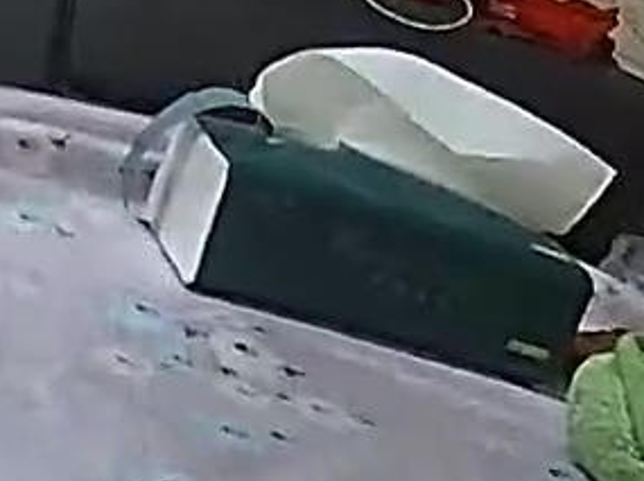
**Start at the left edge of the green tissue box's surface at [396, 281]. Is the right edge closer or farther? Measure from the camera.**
farther

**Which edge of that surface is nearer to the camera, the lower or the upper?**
upper

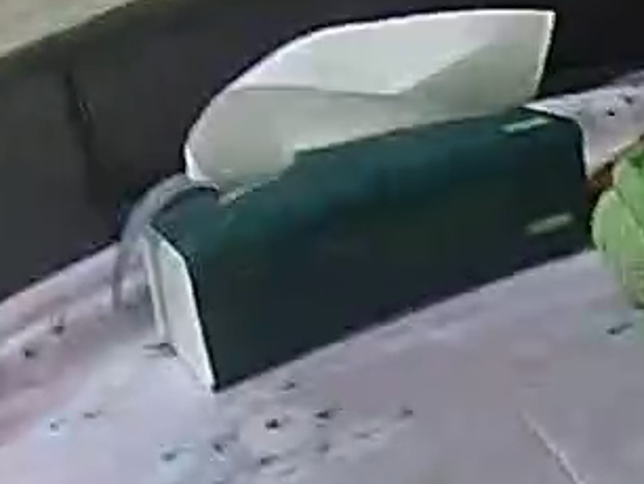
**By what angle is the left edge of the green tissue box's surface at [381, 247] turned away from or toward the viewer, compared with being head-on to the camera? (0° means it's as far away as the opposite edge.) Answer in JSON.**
{"direction": "toward", "degrees": 17}

